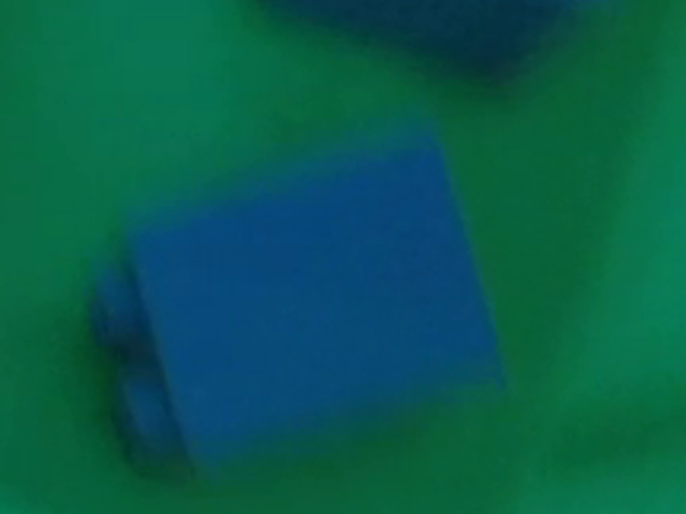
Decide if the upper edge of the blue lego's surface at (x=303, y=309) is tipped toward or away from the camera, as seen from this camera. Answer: away from the camera
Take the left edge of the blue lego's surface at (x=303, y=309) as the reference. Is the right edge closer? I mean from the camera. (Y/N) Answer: N
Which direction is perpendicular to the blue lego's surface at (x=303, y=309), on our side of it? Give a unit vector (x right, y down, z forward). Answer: x=0.19, y=-0.21, z=-0.96
